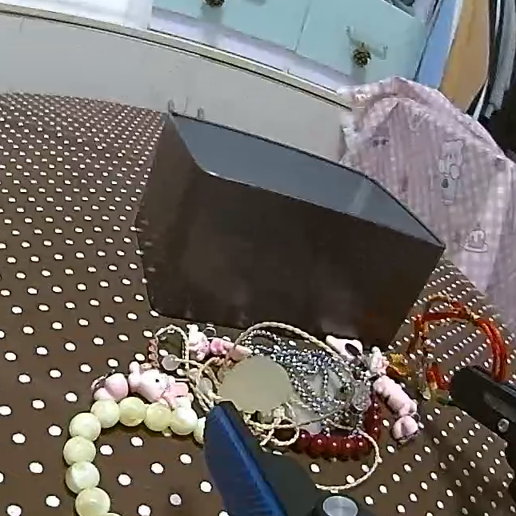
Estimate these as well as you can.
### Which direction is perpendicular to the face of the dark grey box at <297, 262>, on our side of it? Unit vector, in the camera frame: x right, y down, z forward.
(0.29, 0.52, -0.80)

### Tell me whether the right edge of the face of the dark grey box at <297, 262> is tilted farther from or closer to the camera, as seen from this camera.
farther

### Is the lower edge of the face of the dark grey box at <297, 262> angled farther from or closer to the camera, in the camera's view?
farther

